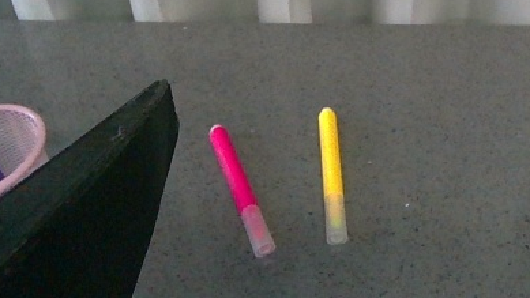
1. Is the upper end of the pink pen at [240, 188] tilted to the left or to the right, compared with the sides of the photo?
To the left.
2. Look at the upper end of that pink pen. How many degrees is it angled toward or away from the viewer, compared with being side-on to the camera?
38 degrees away from the viewer.
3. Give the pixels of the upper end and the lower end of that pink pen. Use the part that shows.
[214, 125] and [267, 255]
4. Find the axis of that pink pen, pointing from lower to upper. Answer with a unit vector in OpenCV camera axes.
[-0.36, -0.69, 0.64]
